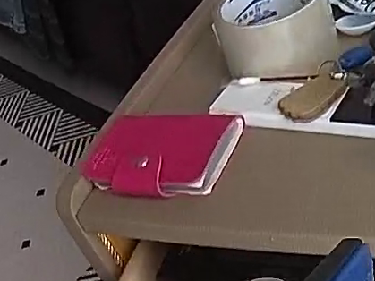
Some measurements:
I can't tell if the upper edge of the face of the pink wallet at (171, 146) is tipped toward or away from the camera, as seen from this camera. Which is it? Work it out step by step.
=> Normal (right, down, forward): x=-0.34, y=-0.76, z=-0.56
Result: away from the camera
